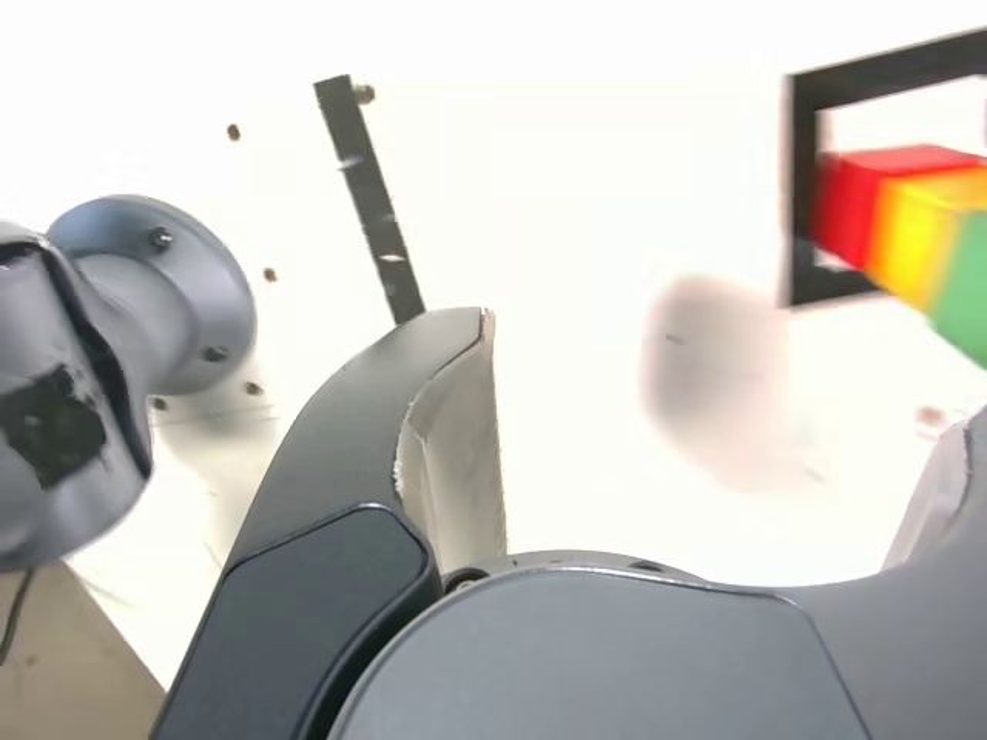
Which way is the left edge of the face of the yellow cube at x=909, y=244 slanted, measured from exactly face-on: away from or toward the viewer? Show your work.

Normal (right, down, forward): (-0.99, 0.14, 0.02)
Result: away

